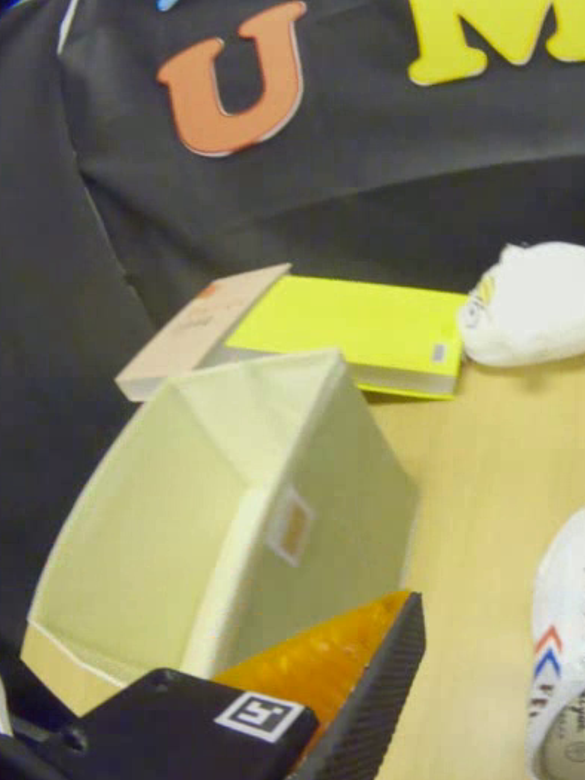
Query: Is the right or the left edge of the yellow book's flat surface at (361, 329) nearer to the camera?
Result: the right edge
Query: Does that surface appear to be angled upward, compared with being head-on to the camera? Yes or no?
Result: yes
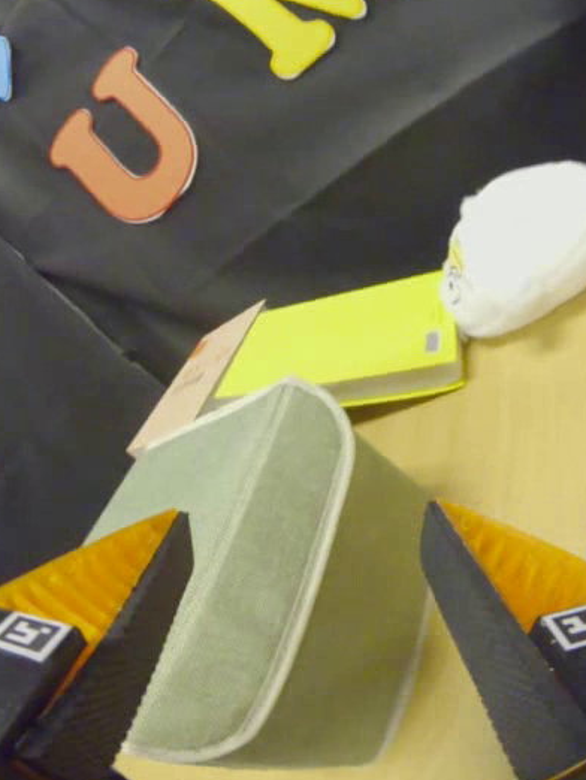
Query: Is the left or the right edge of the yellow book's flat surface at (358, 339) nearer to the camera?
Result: the right edge
